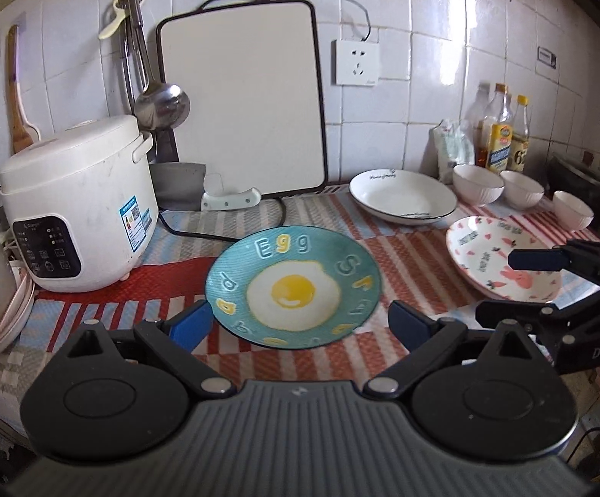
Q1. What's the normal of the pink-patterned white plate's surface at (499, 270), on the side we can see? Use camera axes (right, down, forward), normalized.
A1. (-0.03, -0.79, -0.61)

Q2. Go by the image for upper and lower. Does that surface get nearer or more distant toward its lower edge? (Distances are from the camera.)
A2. Nearer.

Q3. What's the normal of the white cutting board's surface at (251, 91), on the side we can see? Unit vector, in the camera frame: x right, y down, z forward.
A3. (0.17, 0.50, -0.85)

